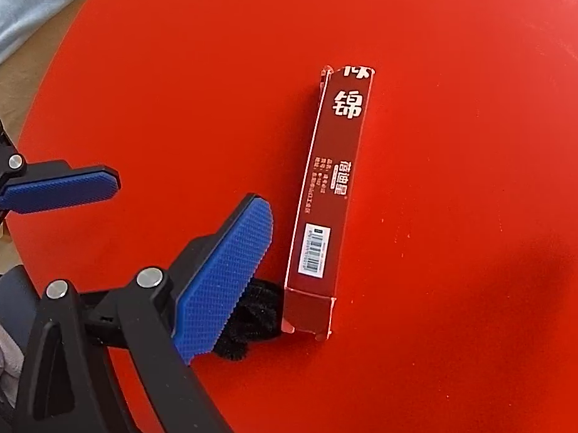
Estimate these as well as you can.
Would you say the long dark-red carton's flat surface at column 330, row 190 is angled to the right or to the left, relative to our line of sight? Left.
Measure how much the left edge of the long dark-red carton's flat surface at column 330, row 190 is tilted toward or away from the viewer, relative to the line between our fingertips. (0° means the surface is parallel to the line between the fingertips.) 4° away.
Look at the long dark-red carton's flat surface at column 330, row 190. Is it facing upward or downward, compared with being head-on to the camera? Up.
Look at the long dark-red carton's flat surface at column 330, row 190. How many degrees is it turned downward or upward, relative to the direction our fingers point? 39° up.
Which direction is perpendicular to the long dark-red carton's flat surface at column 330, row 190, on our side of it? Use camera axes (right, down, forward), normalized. [-0.41, -0.11, -0.91]
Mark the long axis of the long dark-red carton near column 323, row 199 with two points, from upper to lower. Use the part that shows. column 352, row 62 and column 302, row 336
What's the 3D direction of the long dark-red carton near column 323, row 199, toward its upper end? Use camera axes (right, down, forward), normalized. [0.21, -0.98, 0.03]
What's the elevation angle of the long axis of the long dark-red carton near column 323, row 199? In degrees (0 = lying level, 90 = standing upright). 0°.
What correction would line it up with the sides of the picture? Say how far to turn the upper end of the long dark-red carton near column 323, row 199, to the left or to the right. Turn it 10° left.
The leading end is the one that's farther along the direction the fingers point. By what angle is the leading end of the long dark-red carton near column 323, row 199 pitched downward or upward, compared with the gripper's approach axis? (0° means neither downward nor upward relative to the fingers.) 51° up.
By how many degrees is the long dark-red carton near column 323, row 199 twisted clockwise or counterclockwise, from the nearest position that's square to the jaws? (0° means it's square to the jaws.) 9° CW.
